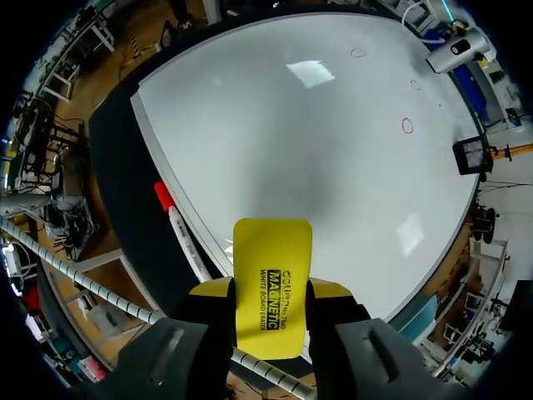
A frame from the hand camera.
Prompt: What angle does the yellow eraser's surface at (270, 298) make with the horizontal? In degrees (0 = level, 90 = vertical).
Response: 8°

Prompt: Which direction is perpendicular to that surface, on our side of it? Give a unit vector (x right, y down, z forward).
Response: x=-0.01, y=-0.16, z=-0.99

